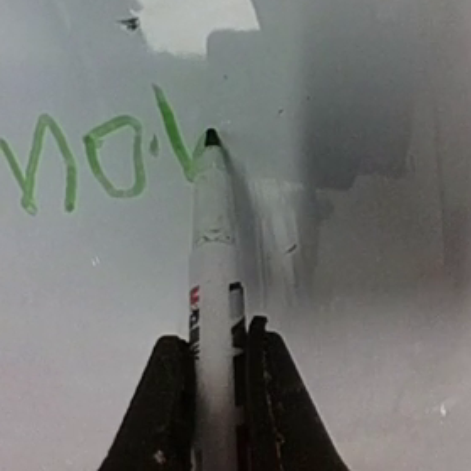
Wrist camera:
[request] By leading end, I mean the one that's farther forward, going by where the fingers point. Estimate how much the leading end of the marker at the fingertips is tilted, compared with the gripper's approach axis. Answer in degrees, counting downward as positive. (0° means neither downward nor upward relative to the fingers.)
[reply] 5
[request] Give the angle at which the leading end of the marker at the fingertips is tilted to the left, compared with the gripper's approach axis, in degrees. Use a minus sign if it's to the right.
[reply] 1
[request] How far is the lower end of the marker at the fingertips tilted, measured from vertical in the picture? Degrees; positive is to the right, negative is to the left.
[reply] 1
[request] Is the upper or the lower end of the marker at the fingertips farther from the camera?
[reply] The upper end.
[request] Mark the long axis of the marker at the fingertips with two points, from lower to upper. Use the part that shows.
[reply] (x=221, y=470) and (x=213, y=129)
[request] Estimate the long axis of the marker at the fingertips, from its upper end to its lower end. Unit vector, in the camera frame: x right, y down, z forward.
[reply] (0.04, 0.62, -0.78)
